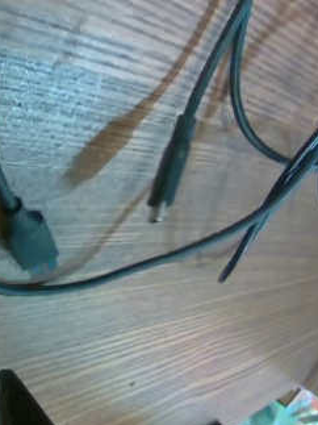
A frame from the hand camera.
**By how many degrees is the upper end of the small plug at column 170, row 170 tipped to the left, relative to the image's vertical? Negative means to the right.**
-19

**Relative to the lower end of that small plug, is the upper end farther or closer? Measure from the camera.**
closer

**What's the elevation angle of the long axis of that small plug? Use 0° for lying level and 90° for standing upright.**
2 deg

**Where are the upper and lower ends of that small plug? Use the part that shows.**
column 189, row 115 and column 153, row 222

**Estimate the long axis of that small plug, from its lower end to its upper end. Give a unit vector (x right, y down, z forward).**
(0.26, -0.84, -0.48)

